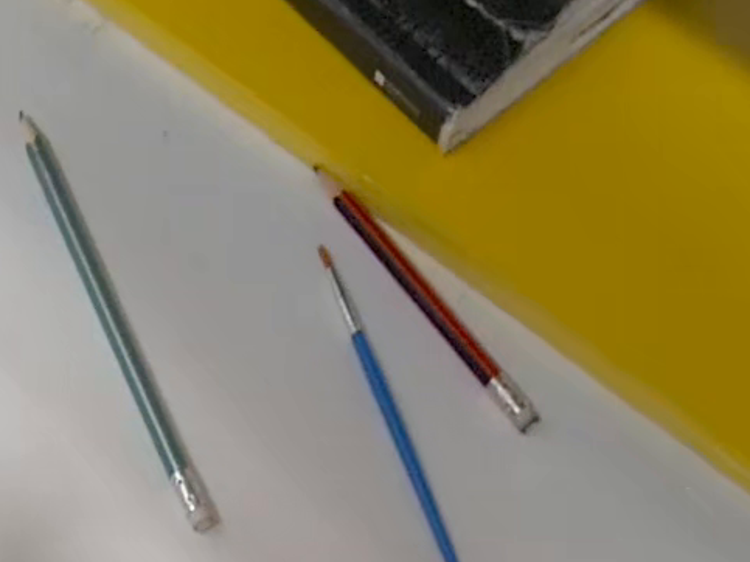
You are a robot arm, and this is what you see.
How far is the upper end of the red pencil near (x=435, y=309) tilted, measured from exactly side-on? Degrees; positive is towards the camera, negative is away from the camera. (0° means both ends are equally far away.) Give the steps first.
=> Ends: upper (x=336, y=191); lower (x=533, y=426)
Axis, lower to upper (right, down, forward): x=-0.63, y=-0.67, z=0.38
Result: -20
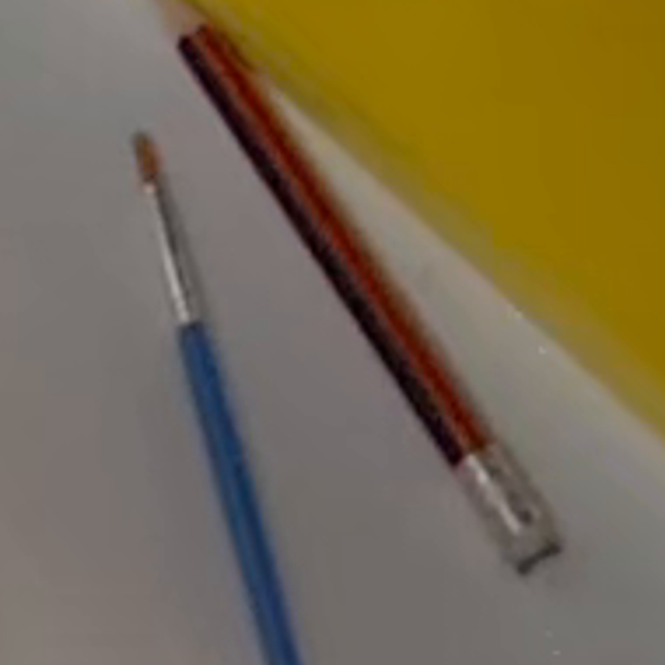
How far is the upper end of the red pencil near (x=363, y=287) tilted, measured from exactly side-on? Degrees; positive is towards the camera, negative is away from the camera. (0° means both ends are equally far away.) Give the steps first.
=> Ends: upper (x=184, y=15); lower (x=544, y=562)
Axis, lower to upper (right, down, forward): x=-0.53, y=-0.79, z=0.30
Result: -18
